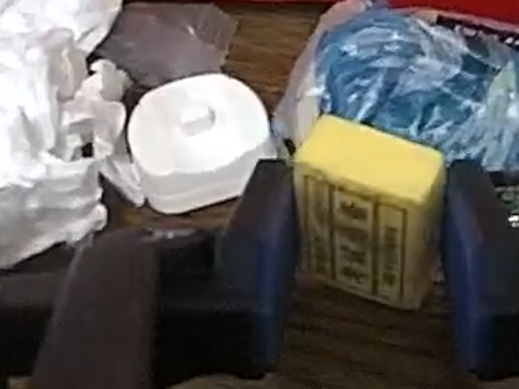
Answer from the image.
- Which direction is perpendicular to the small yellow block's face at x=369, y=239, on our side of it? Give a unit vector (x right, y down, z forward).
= [-0.50, 0.64, -0.59]
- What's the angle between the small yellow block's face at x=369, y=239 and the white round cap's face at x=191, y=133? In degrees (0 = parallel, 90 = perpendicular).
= 82 degrees
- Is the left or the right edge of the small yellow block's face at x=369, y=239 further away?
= Left
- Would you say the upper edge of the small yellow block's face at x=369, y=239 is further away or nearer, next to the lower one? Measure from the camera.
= Nearer
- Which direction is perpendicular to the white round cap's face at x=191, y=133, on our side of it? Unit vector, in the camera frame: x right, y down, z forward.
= [-0.08, -0.59, -0.80]
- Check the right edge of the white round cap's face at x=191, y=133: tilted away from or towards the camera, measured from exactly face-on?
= Towards
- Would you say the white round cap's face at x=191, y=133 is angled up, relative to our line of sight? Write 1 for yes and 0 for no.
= 1
